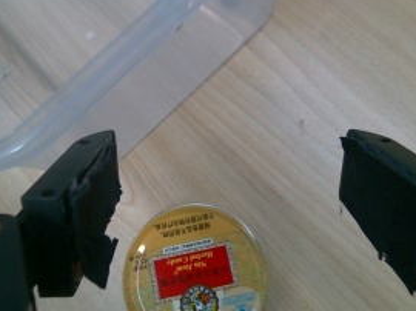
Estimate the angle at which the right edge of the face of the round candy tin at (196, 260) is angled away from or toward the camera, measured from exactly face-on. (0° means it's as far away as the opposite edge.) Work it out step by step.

Normal (right, down, forward): x=-0.01, y=-0.15, z=-0.99
Result: 2° toward

